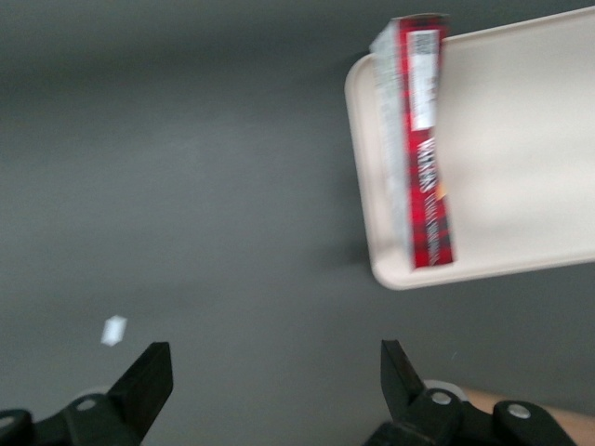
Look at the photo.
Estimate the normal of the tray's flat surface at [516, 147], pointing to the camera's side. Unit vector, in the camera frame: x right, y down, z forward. x=-0.06, y=0.23, z=-0.97
